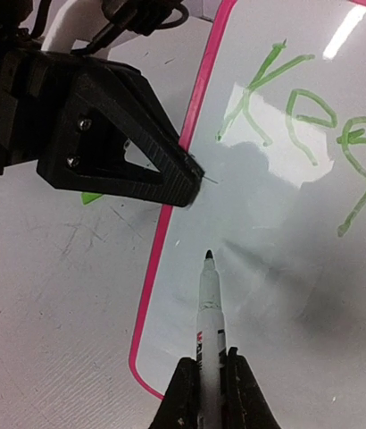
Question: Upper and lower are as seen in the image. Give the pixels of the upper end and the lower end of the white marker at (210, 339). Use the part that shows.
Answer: (208, 250) and (212, 428)

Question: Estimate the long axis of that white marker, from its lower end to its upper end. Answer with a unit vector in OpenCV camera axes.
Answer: (0.06, -0.50, 0.86)

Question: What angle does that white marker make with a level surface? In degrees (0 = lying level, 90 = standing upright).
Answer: 28°.

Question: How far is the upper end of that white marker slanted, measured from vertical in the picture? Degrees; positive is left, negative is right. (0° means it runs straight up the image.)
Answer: 1

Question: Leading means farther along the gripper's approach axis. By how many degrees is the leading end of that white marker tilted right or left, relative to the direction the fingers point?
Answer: 1° left.

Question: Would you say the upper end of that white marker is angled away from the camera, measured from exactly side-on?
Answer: Yes.

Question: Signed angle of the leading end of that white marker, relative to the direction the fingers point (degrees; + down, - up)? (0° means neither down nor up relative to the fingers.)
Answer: -4

